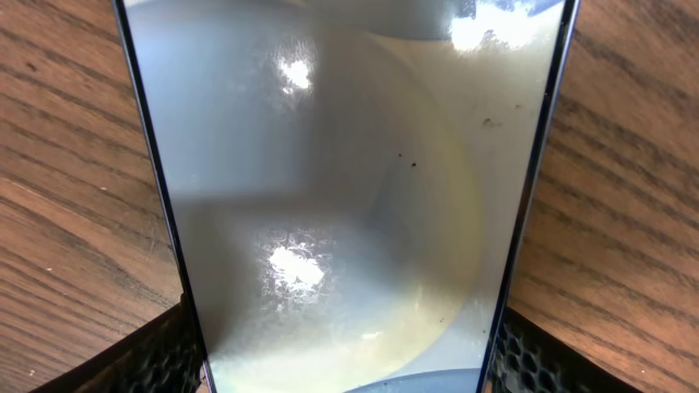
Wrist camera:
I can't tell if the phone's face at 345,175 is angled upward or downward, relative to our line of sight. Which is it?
Downward

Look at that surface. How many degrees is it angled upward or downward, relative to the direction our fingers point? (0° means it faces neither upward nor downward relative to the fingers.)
Upward by 4 deg

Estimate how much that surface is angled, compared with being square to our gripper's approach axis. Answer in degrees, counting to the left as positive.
-3

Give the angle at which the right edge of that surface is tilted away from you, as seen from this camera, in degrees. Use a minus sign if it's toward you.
2

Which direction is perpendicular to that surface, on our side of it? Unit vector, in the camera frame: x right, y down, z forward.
[0.05, 0.37, -0.93]

